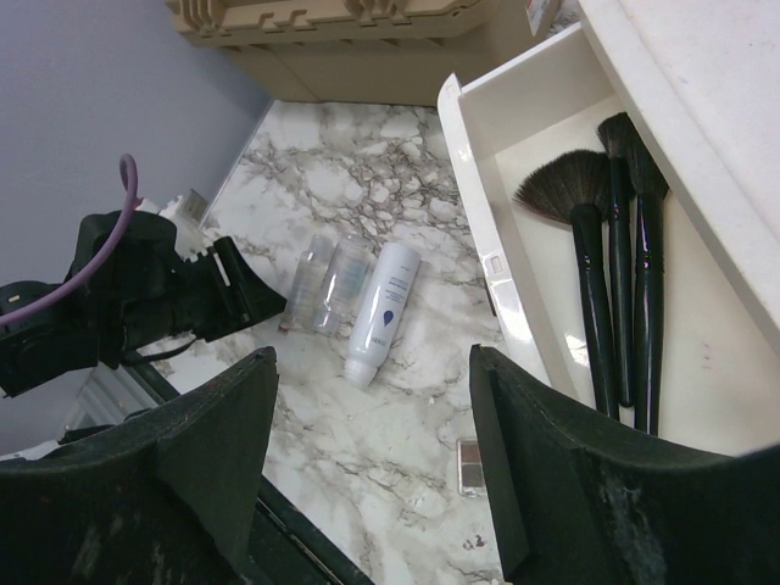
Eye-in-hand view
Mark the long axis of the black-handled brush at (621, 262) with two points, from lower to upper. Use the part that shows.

(624, 406) and (617, 113)

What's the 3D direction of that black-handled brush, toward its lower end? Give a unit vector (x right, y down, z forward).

x=-0.10, y=0.96, z=-0.25

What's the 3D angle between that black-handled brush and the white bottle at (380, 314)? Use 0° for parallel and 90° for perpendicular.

15°

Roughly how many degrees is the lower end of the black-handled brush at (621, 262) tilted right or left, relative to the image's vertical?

1° right

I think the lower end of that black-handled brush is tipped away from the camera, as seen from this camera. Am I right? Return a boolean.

false

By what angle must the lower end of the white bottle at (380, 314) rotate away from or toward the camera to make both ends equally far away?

turn it 5° away from the camera

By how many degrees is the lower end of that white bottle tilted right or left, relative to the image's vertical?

19° left

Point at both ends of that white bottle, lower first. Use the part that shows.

(355, 384) and (404, 245)

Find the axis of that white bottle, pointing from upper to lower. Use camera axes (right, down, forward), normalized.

x=-0.33, y=0.93, z=-0.14

